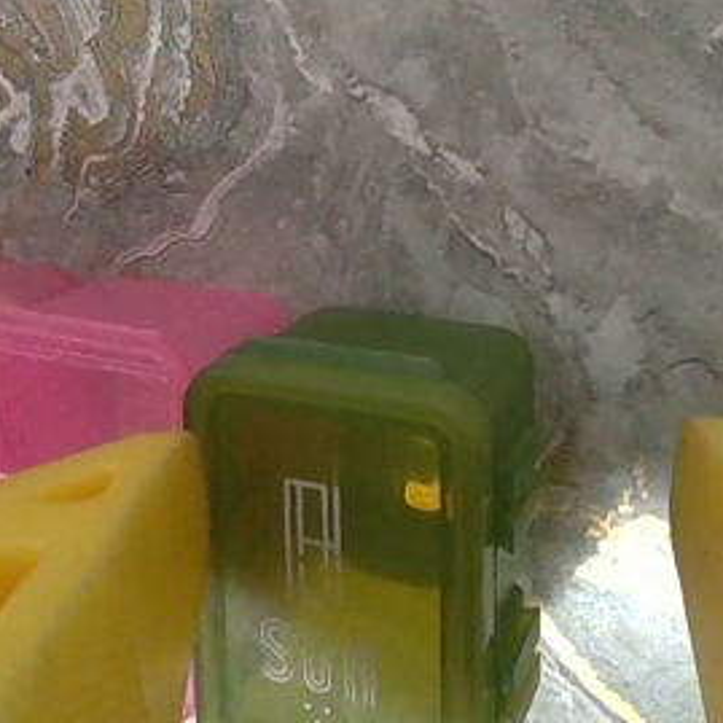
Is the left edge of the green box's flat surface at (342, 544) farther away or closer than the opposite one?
Farther away.
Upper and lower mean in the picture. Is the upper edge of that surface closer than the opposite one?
Yep.
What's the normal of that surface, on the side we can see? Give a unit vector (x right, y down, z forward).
[-0.33, 0.35, -0.88]
